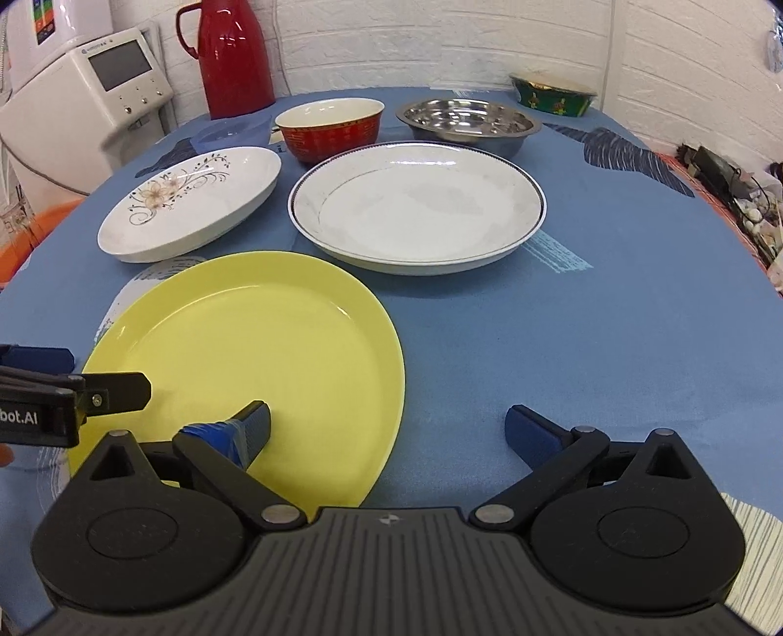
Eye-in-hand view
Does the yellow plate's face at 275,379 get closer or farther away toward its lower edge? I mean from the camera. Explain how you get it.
Normal (right, down, forward): x=-0.06, y=-0.67, z=-0.74
Result: Closer
